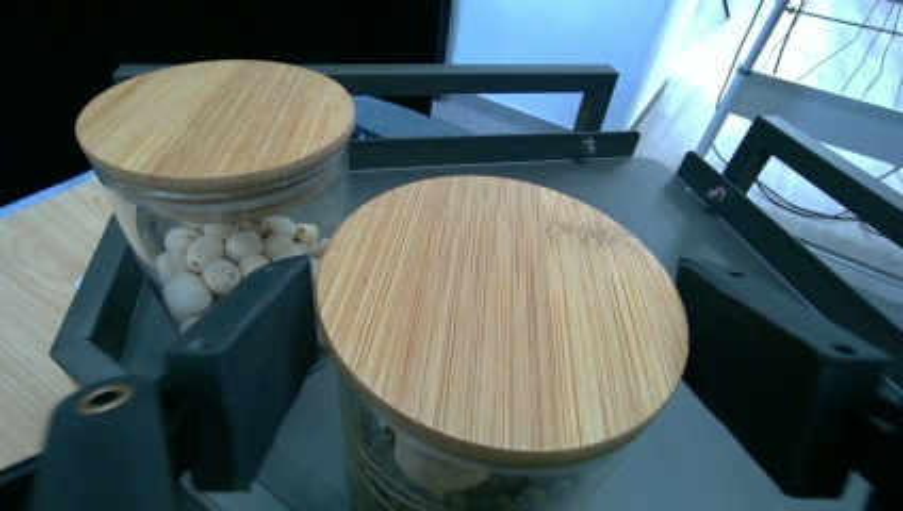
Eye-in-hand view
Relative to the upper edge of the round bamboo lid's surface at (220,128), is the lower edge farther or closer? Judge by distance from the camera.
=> Closer.
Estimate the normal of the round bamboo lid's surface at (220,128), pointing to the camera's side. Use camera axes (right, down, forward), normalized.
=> [0.09, -0.73, -0.68]
